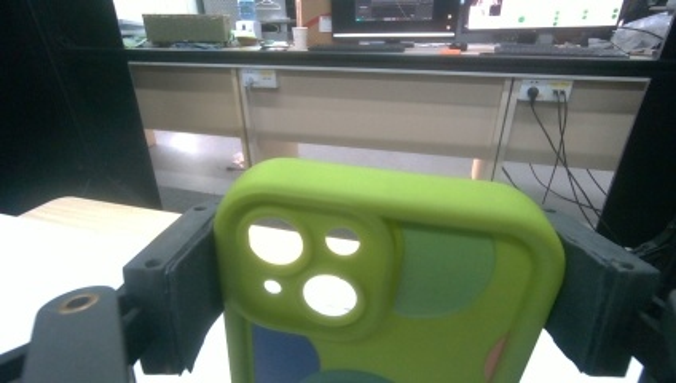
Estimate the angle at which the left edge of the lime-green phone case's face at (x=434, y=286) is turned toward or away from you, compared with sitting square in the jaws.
7 degrees away
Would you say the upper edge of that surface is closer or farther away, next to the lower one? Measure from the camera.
closer
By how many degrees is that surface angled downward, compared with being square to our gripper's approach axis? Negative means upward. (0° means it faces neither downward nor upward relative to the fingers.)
2
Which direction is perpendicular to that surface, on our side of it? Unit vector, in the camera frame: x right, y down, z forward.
(-0.12, 0.33, -0.94)
